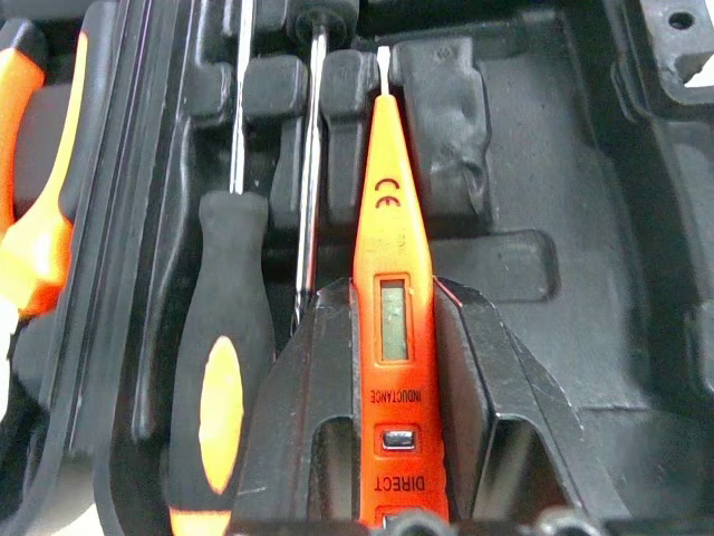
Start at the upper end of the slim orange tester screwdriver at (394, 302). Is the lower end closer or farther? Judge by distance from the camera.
closer
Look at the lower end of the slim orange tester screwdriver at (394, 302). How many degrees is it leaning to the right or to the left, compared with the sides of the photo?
right by 2°
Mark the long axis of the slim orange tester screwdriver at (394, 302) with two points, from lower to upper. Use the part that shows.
(403, 525) and (385, 94)
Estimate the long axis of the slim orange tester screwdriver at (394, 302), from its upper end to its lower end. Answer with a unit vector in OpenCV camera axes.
x=0.01, y=0.93, z=-0.36
